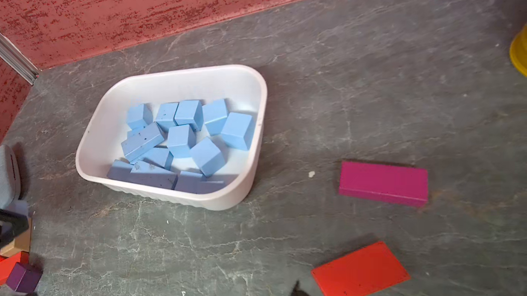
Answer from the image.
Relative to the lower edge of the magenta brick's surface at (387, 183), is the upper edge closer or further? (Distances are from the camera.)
Further.

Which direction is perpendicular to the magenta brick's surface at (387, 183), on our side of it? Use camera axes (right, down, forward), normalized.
[-0.13, -0.52, -0.84]

